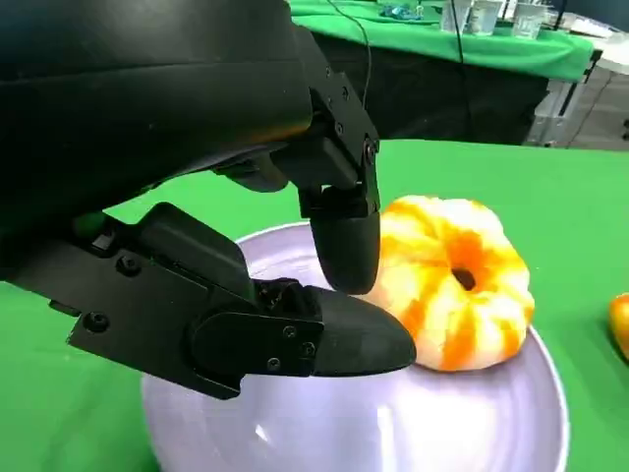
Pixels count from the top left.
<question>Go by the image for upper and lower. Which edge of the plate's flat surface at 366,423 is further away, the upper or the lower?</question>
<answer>upper</answer>
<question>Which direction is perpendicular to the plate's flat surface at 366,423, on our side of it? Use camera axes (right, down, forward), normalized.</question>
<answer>[0.06, -0.82, -0.57]</answer>
